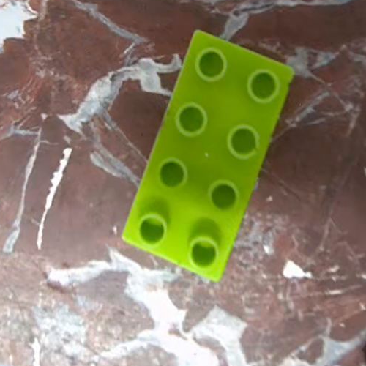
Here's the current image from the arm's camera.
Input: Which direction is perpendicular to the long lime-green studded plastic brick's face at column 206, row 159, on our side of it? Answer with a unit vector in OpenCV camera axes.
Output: [0.03, 0.24, -0.97]
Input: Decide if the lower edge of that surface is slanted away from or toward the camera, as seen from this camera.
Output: away
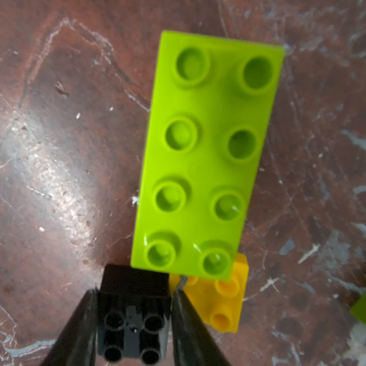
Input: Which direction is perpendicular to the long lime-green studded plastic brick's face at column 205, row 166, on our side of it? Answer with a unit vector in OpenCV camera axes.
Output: [0.16, 0.26, -0.95]
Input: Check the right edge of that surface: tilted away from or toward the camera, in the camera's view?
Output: away
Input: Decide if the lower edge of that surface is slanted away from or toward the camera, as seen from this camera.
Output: away
